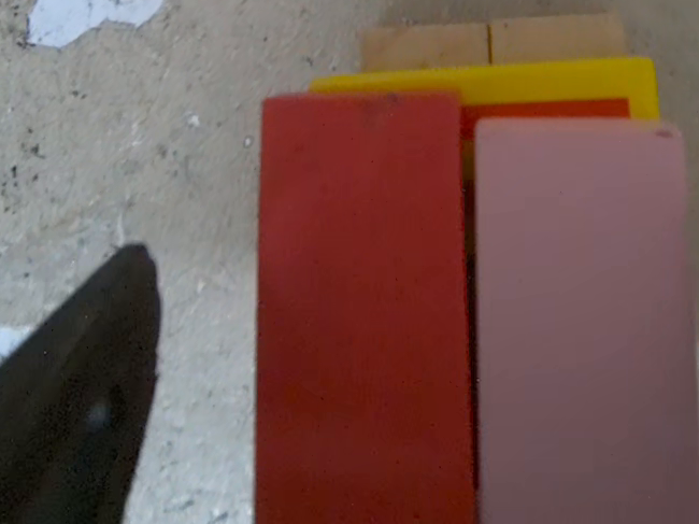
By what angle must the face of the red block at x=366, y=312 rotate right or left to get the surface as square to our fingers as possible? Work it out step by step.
Normal (right, down, forward): [-0.23, 0.21, -0.95]
Fingers: [0.09, -0.80, 0.59]
Result: turn it right by 8°
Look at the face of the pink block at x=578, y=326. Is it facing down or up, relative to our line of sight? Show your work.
Normal (right, down, forward): [-0.21, 0.23, -0.95]
Result: down
